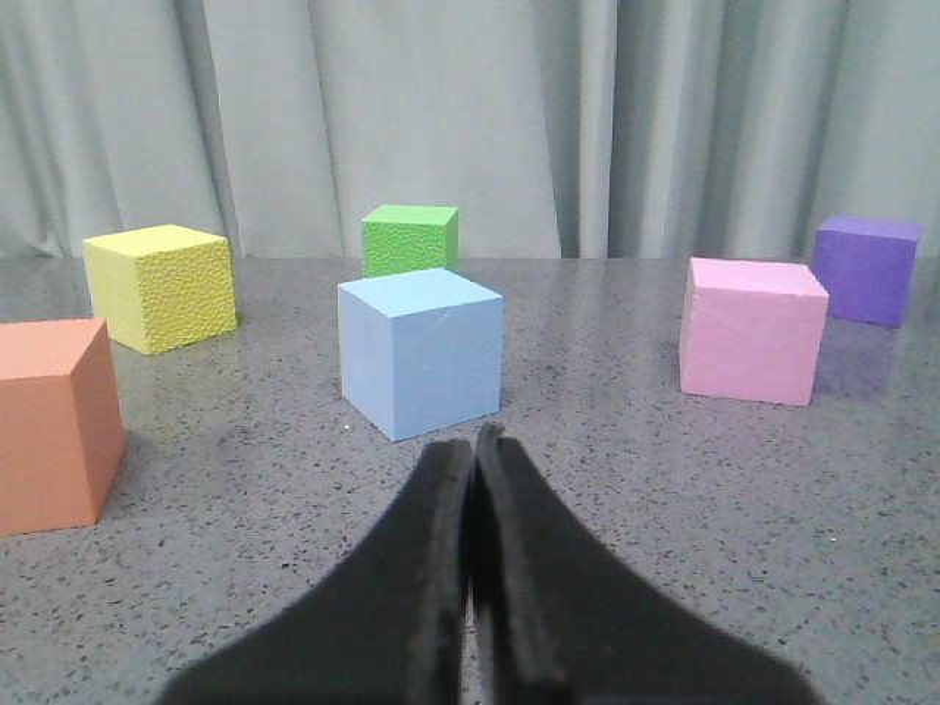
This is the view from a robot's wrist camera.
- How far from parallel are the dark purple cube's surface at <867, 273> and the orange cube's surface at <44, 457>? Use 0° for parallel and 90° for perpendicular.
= 48°.
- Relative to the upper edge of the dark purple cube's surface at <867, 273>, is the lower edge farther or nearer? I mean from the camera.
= Farther.
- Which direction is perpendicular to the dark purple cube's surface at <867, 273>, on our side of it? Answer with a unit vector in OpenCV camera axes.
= [-0.55, 0.31, -0.78]
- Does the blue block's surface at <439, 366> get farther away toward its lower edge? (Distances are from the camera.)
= Yes.
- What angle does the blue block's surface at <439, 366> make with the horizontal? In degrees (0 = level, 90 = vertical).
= 90°.
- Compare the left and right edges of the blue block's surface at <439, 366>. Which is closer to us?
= Left.
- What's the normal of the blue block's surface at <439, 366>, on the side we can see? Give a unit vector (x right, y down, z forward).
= [0.54, 0.32, -0.78]
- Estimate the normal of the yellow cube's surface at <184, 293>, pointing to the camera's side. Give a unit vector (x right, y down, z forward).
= [0.78, 0.25, -0.57]
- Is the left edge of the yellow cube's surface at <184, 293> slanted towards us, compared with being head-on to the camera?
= Yes.
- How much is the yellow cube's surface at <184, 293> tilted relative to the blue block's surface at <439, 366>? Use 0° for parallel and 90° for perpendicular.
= 19°.
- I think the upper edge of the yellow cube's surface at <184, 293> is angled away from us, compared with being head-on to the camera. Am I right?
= No.
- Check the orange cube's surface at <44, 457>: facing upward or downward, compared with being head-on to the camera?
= Down.
